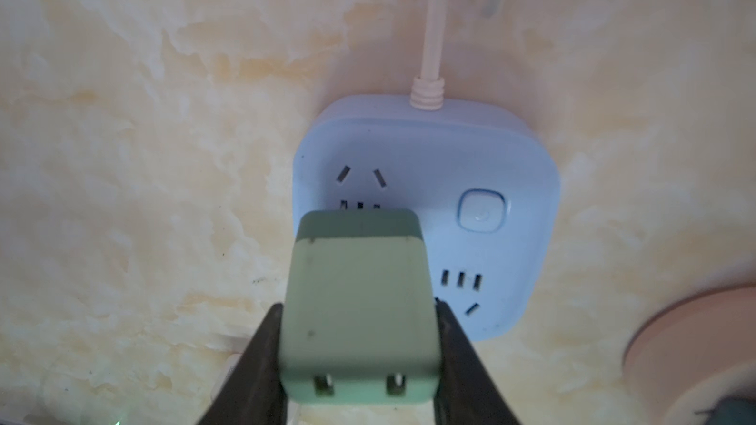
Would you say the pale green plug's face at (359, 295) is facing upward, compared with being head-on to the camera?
yes
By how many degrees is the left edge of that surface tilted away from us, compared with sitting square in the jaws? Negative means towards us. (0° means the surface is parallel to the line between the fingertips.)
3
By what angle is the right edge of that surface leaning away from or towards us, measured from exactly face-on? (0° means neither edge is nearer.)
towards by 4°
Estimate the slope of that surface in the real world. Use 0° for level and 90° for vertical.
82°
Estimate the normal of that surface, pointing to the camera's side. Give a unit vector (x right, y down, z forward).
[-0.02, -0.72, -0.69]
